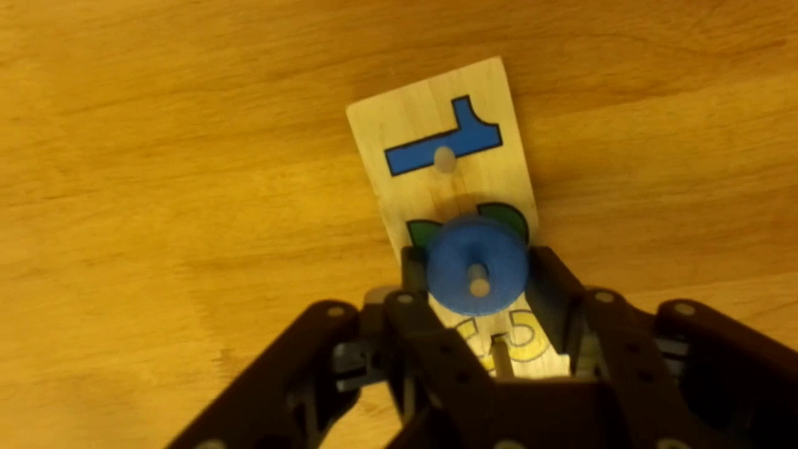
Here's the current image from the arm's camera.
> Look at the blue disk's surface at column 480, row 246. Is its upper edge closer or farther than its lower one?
Closer
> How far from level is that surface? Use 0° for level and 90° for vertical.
8 degrees
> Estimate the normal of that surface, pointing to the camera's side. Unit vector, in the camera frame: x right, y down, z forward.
(-0.07, 0.23, -0.97)
